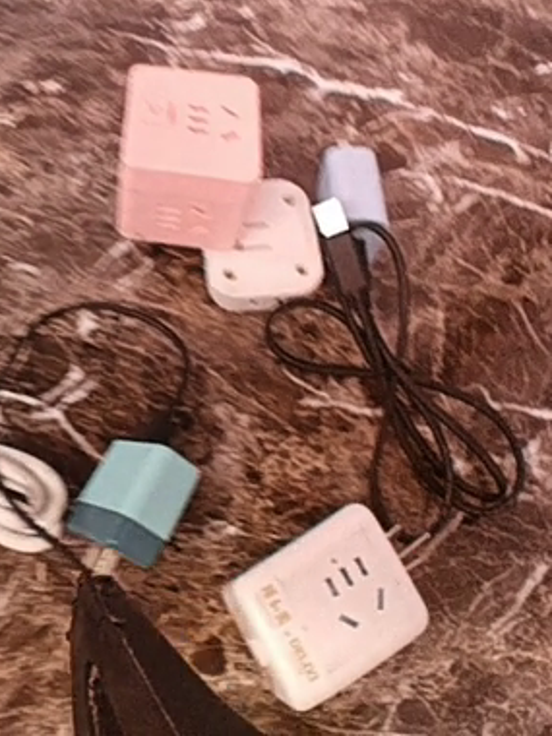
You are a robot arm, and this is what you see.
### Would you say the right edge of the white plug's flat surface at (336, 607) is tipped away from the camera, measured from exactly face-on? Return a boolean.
True

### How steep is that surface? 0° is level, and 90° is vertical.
1 deg

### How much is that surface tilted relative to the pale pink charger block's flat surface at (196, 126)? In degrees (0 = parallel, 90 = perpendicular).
7 deg

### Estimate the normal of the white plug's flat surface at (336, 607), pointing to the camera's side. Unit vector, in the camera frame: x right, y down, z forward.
(0.14, -0.36, -0.92)

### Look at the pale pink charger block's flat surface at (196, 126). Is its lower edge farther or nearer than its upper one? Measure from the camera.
Nearer

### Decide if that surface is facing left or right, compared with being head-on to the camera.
Right

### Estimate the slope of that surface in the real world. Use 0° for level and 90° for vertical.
7 deg

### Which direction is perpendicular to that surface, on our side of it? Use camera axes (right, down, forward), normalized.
(0.25, -0.32, -0.91)

